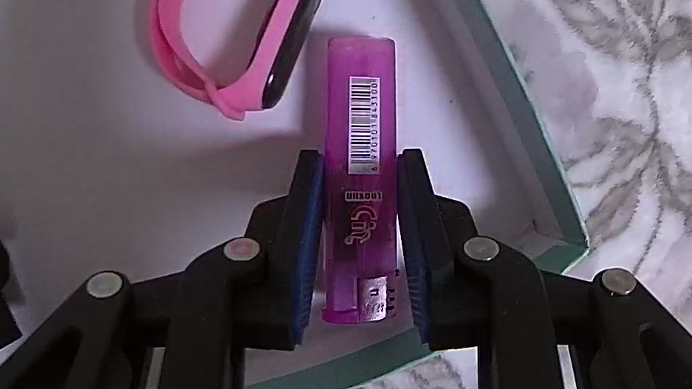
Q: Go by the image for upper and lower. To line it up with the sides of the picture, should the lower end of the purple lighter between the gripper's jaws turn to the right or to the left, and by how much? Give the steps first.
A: Ends: lower (360, 324); upper (359, 36)
Result: 0 deg
